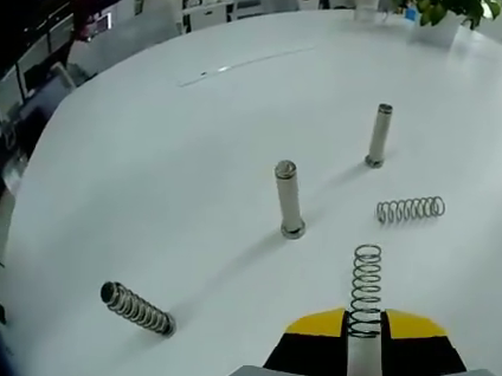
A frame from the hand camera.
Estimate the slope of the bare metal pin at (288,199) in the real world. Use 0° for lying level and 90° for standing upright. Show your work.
Ends: upper (284,160); lower (294,238)
Axis, lower to upper (right, down, forward): x=-0.19, y=-0.68, z=-0.71
Up: x=-0.20, y=-0.68, z=-0.71
Result: 90 degrees.
